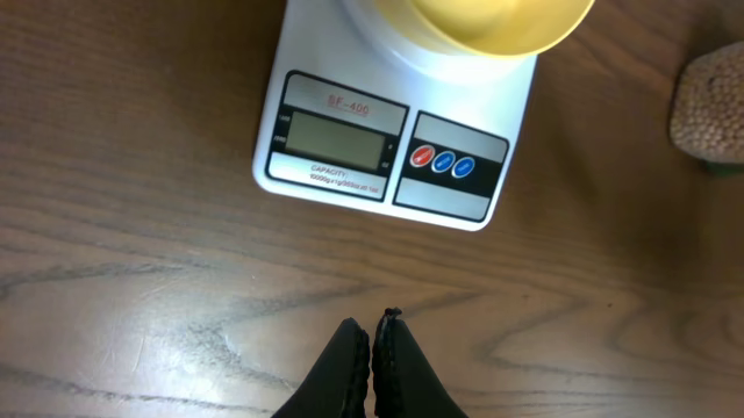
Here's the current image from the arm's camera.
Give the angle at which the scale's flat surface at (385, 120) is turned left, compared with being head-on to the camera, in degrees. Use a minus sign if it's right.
-21
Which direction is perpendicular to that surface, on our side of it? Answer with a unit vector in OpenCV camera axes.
x=0.33, y=0.24, z=-0.91
